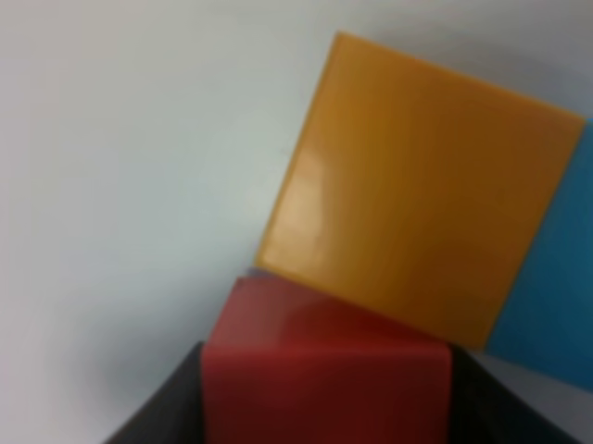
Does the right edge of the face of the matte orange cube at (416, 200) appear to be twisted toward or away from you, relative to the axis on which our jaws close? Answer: toward me
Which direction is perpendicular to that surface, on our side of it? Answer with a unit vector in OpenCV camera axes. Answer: (-0.14, 0.11, -0.98)
